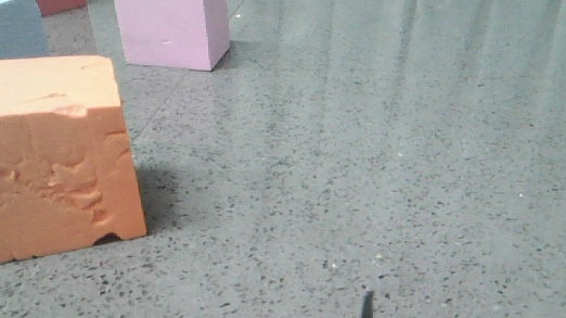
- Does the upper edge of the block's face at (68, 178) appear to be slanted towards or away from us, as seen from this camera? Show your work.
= Normal (right, down, forward): [0.32, 0.44, -0.84]
Result: Towards.
